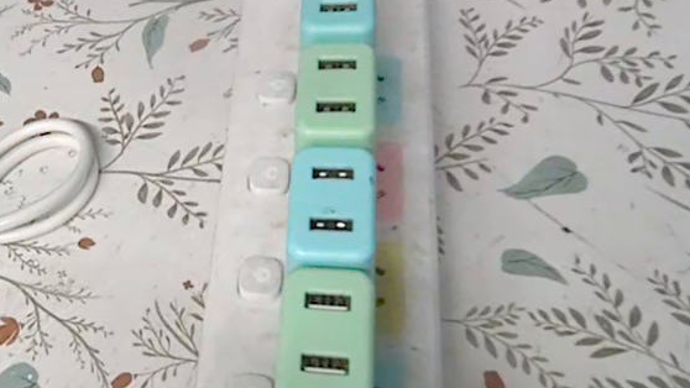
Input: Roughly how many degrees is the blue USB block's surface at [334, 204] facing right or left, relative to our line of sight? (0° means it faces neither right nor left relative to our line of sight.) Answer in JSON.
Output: {"direction": "none", "degrees": 0}
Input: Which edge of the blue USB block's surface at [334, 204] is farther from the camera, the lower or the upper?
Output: Upper
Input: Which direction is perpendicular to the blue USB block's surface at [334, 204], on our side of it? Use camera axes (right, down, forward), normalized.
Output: (0.01, -0.63, -0.78)
